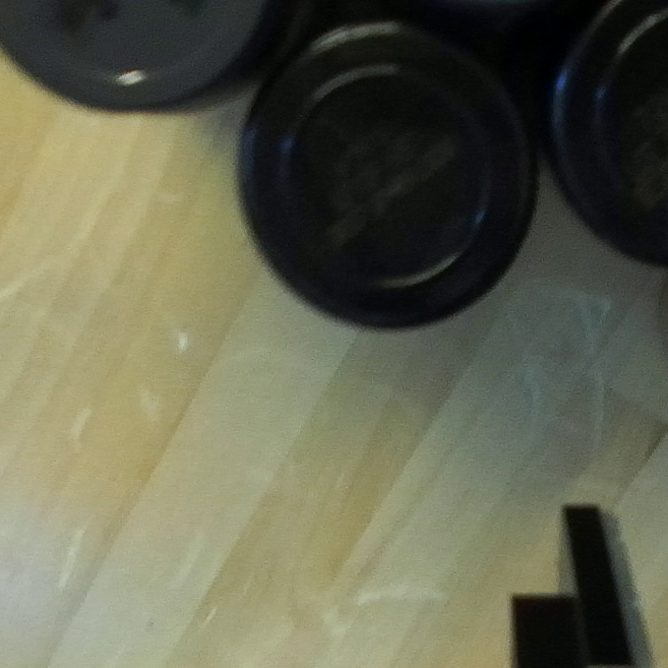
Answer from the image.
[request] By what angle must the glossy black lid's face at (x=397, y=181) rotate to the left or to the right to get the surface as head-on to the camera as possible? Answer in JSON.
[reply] {"turn": "none", "degrees": 0}
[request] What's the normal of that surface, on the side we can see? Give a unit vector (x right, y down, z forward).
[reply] x=-0.05, y=0.22, z=-0.97
